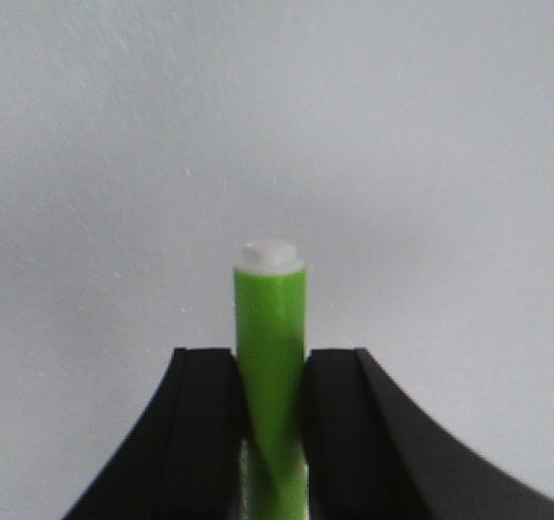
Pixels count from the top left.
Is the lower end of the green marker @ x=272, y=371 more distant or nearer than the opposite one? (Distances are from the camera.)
more distant
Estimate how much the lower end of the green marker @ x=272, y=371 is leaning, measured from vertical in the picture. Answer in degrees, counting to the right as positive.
2
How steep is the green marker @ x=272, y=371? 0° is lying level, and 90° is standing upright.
13°
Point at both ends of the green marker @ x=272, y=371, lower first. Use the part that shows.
x=277, y=519 and x=267, y=240
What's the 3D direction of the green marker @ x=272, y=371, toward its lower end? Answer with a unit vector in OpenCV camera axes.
[0.03, 0.96, 0.28]
